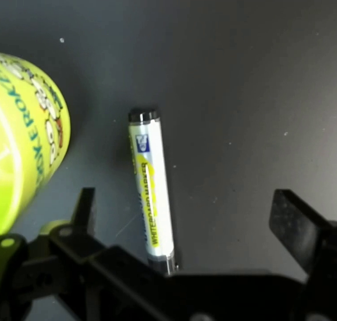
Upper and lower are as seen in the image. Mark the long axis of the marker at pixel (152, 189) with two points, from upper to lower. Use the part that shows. (141, 107) and (164, 274)
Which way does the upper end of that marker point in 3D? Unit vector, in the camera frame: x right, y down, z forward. (-0.11, -0.95, -0.28)
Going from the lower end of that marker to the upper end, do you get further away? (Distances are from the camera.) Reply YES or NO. NO
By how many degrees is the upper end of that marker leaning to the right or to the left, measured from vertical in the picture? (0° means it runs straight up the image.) 8° left
